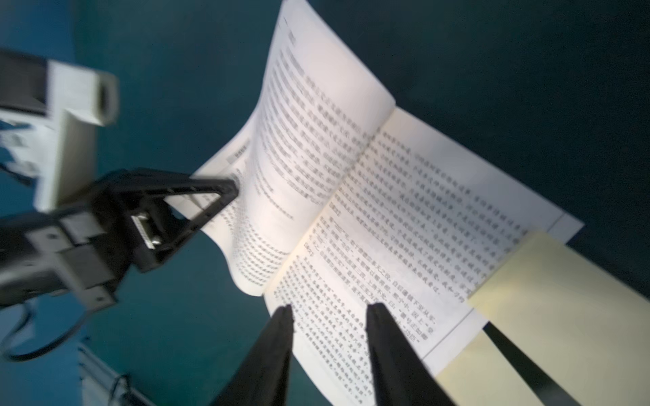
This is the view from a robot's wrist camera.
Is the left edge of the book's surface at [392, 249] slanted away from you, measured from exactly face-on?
Yes.
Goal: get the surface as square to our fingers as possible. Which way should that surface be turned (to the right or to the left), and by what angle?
Turn it right by 28°.
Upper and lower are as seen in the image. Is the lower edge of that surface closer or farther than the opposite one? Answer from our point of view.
Farther.
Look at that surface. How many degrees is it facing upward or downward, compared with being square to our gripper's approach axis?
Up by 22°.
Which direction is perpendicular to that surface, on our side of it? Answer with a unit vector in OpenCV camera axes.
x=-0.44, y=0.08, z=-0.89
